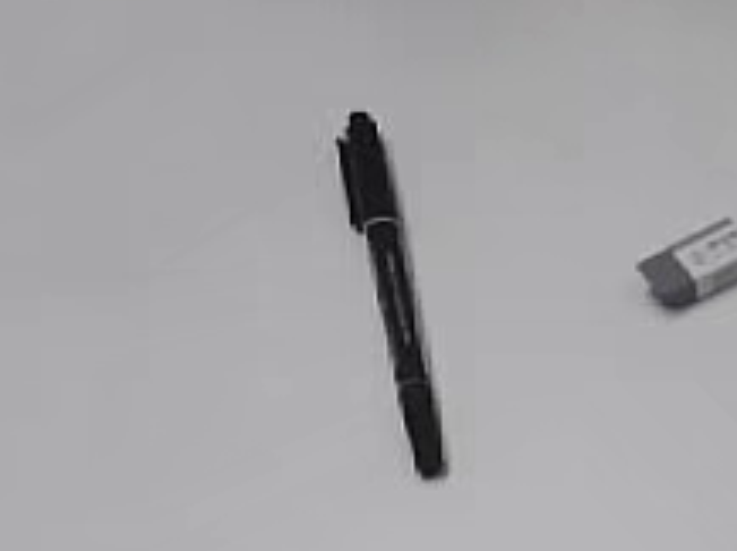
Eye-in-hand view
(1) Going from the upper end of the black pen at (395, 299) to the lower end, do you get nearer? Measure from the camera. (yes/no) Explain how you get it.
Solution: Ends: lower (435, 477); upper (353, 114)
Axis, upper to lower (right, down, forward): x=0.13, y=0.68, z=-0.72
Result: yes
